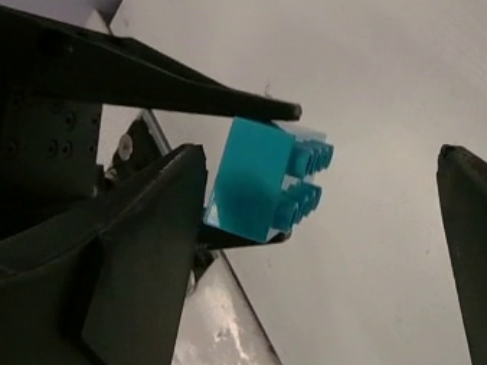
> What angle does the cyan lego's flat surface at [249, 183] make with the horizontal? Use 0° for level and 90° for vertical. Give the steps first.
Normal (right, down, forward): (-0.31, 0.13, -0.94)
Up: (-0.75, 0.02, -0.66)
Result: 32 deg
